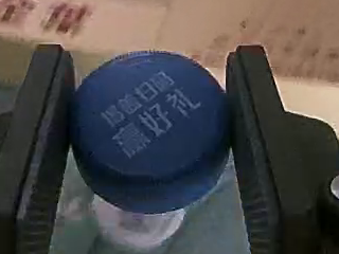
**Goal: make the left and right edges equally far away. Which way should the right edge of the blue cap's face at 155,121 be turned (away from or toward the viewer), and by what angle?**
turn it toward the viewer by 3°

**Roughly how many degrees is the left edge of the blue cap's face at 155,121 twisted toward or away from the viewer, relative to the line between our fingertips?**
toward the viewer by 2°

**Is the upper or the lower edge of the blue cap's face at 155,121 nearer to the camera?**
the lower edge

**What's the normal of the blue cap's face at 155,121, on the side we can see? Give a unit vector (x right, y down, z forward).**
x=0.06, y=-0.46, z=-0.89

